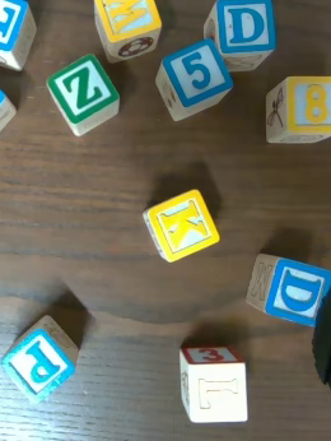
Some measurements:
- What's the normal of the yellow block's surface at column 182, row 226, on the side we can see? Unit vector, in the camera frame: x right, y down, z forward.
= [0.14, 0.00, -0.99]
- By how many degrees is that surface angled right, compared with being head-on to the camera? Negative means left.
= 10
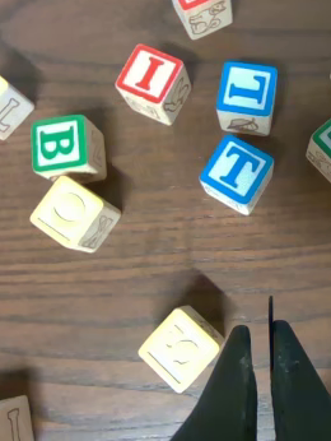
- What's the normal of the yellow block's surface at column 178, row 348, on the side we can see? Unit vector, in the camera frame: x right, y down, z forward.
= [-0.22, -0.15, -0.96]
